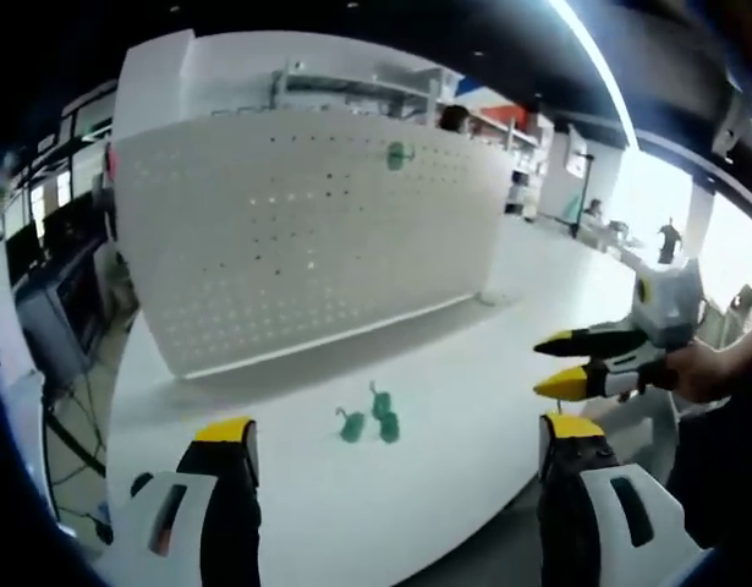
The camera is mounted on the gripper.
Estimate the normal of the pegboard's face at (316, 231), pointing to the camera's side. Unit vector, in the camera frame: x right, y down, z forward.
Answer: x=0.50, y=0.47, z=-0.73
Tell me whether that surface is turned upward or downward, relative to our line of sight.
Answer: downward
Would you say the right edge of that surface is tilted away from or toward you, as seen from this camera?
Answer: away from me
